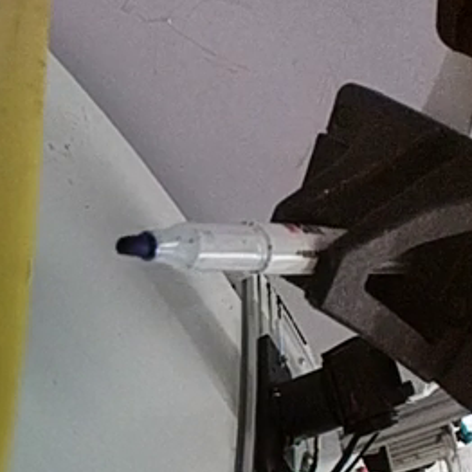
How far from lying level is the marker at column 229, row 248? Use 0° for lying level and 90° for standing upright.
19 deg

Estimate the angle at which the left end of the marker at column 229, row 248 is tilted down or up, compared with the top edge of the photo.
up by 1 deg

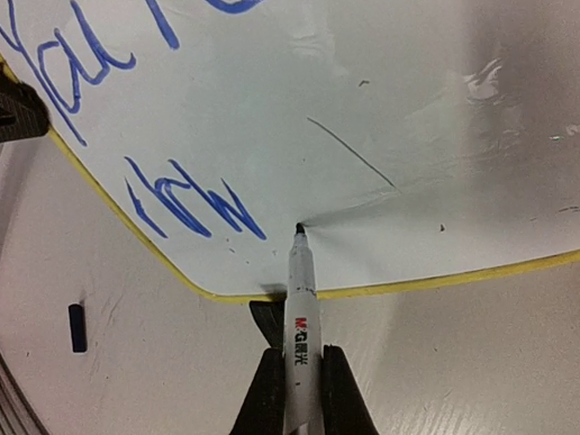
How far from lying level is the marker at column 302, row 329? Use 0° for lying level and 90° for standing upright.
34 deg

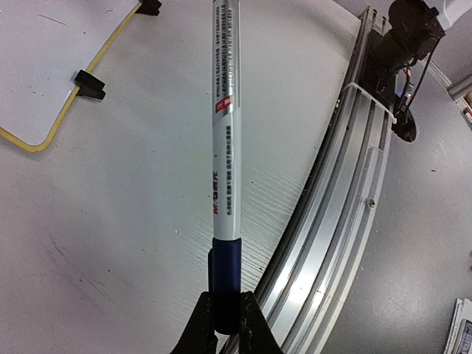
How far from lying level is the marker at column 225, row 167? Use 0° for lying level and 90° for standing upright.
20 deg

